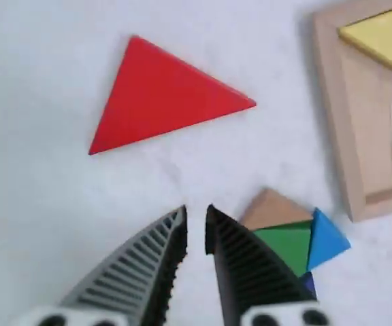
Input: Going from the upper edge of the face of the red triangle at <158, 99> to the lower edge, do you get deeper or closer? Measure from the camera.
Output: Deeper.
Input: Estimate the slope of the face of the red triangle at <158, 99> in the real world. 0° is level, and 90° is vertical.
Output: 1°.
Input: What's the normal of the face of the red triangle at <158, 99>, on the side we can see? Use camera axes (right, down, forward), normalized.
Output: (0.05, 0.46, -0.89)
